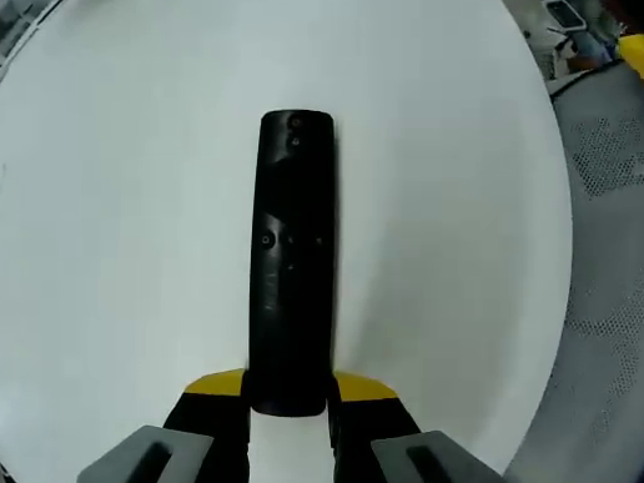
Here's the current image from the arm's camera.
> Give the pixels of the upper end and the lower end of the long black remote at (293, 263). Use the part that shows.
(298, 109) and (288, 416)
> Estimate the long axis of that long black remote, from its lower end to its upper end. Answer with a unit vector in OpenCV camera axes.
x=0.02, y=-0.99, z=0.12
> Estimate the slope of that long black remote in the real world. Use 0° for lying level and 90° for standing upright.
1°.
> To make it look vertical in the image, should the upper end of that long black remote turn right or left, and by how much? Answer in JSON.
{"turn": "left", "degrees": 2}
